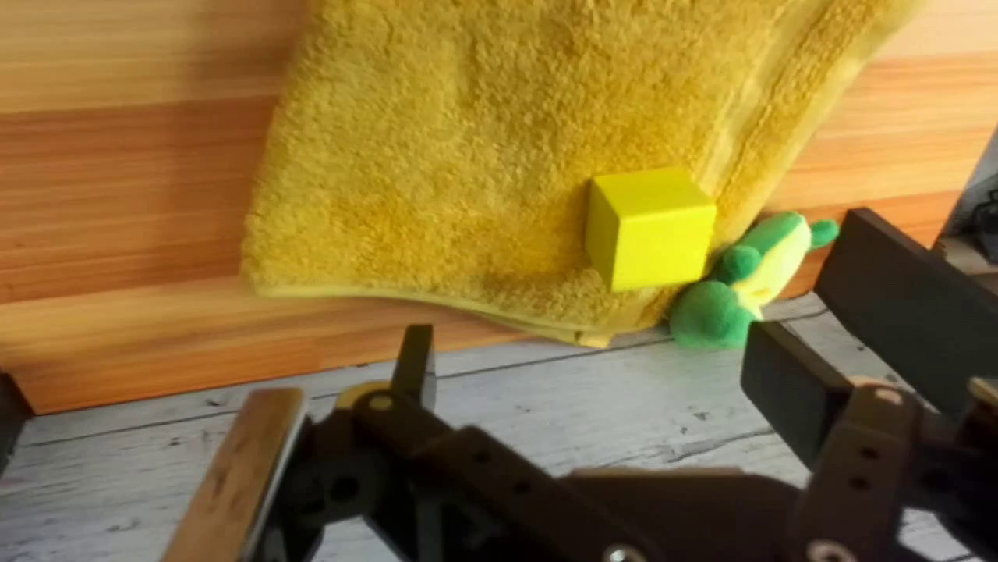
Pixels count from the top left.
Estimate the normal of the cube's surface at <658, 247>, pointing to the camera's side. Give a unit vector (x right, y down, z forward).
[0.21, 0.56, -0.80]

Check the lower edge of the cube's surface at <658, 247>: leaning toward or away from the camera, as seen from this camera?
Away.

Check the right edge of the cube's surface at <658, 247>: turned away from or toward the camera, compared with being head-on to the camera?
Away.

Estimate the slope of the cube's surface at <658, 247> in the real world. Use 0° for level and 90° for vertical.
1 deg.

